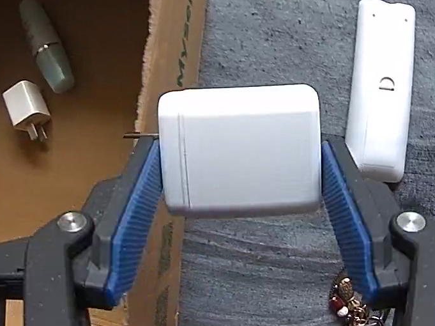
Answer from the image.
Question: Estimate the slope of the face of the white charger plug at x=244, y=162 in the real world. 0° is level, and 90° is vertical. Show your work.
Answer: Normal (right, down, forward): x=-0.09, y=0.14, z=-0.99
Up: x=-0.12, y=0.04, z=-0.99
Result: 6°

